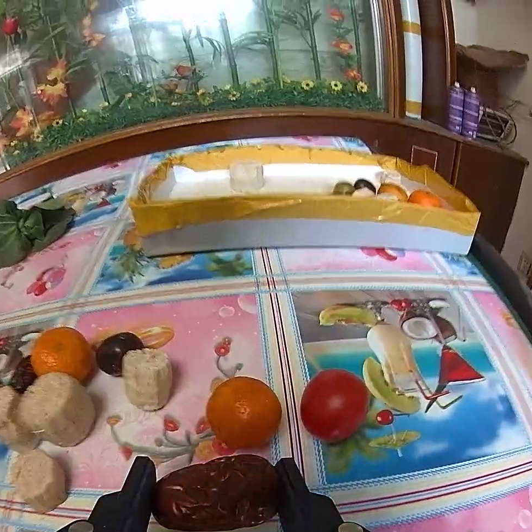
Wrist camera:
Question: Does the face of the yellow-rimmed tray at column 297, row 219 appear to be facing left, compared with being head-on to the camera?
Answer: no

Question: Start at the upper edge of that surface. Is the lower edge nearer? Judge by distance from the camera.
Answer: no

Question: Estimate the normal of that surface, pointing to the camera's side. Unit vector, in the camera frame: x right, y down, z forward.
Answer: x=0.07, y=0.65, z=-0.75

